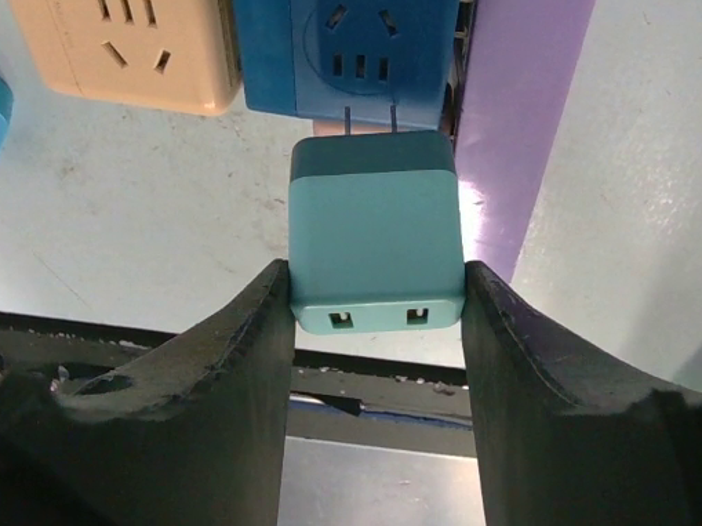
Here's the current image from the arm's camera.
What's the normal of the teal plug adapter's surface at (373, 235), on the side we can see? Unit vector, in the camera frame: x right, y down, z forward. (-0.06, -0.18, -0.98)
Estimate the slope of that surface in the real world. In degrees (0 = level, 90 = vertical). 62°
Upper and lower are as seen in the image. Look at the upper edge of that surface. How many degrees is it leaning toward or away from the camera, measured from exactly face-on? away by 13°
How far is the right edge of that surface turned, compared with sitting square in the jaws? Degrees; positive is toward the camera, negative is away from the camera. 0
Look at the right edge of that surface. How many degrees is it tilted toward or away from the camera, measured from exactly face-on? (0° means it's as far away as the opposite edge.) toward by 1°
